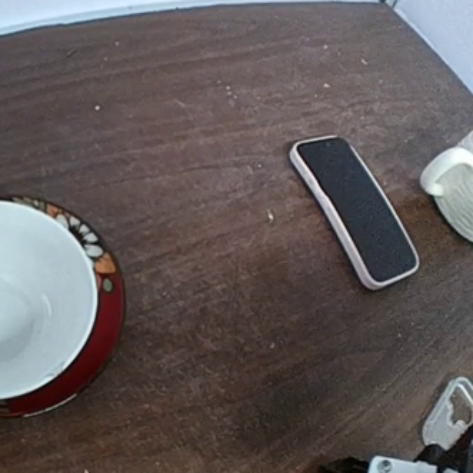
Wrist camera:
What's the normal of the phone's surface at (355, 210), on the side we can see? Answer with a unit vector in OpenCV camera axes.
x=0.35, y=-0.49, z=-0.80
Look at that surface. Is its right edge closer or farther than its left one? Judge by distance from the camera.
farther
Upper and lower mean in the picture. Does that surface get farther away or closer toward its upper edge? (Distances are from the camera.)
farther away
